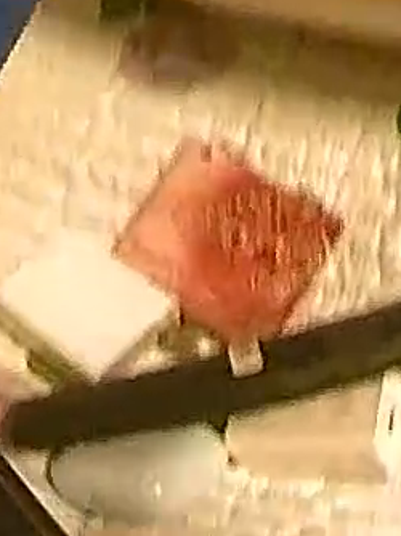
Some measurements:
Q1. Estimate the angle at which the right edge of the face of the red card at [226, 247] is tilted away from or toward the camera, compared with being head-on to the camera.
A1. Toward the camera by 16 deg

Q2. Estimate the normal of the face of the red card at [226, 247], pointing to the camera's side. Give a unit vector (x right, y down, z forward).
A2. [-0.30, -0.17, -0.94]

